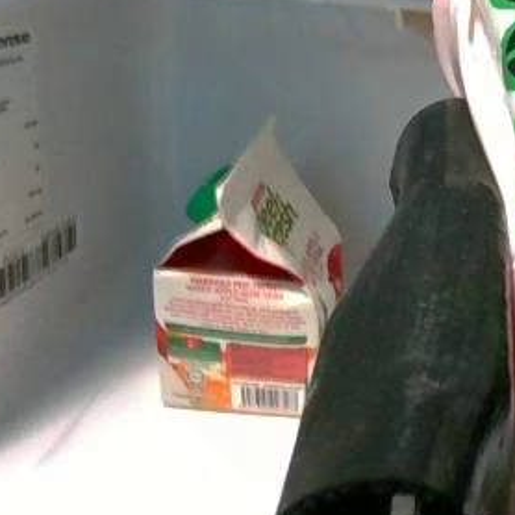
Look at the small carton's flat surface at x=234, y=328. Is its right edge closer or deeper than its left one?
closer
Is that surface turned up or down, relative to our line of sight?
down
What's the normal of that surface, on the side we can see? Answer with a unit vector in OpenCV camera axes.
x=-0.26, y=0.47, z=-0.85
